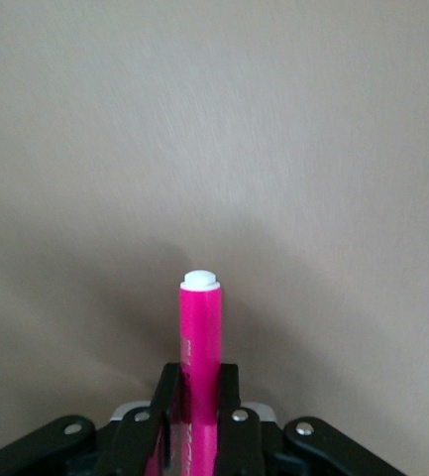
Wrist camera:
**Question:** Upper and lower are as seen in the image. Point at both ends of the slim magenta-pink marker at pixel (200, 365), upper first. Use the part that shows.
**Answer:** (201, 270) and (199, 475)

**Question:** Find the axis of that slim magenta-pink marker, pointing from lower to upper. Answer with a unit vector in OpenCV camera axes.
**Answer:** (0.01, -0.99, -0.11)

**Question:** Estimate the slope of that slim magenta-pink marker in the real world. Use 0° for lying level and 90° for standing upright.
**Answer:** 2 degrees.

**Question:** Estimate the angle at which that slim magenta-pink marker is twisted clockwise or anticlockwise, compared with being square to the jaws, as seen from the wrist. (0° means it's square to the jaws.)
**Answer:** 2 degrees clockwise.

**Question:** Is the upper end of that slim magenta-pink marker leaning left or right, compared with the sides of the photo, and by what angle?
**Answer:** 0 degrees.

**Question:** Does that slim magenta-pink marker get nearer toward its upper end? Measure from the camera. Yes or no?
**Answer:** Yes.

